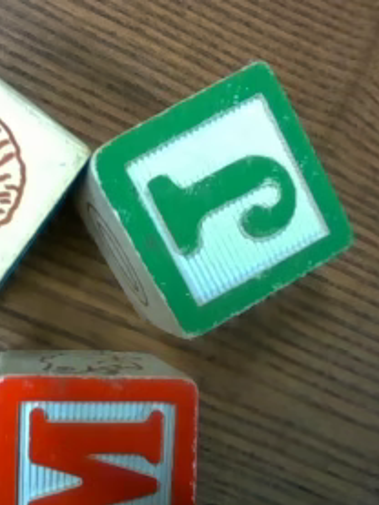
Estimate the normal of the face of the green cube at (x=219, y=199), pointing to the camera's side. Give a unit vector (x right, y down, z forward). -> (0.27, -0.03, -0.96)
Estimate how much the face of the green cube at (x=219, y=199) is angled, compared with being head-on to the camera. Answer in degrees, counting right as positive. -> 18
